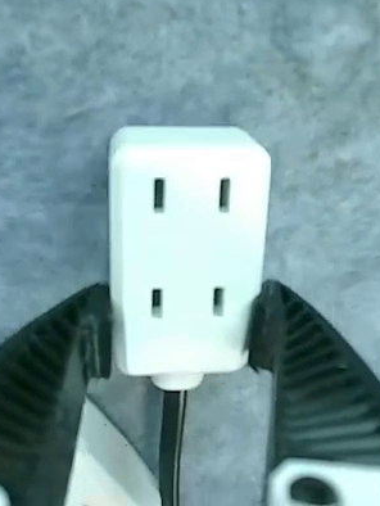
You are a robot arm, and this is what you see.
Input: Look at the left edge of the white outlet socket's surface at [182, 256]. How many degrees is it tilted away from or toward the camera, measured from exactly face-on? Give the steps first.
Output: Normal (right, down, forward): (0.14, 0.37, -0.92)
Result: 8° toward
